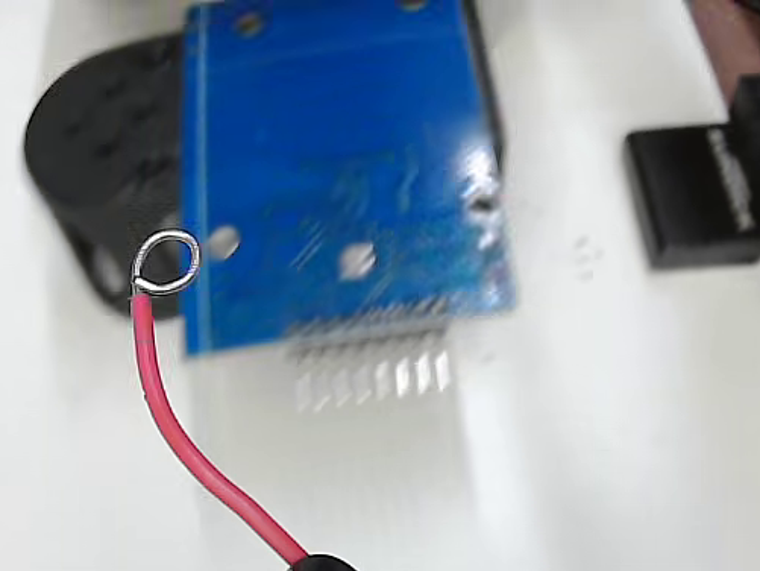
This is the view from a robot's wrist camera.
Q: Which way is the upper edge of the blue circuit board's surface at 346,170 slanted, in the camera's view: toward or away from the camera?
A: Away
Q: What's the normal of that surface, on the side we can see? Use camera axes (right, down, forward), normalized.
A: [-0.06, -0.47, -0.88]
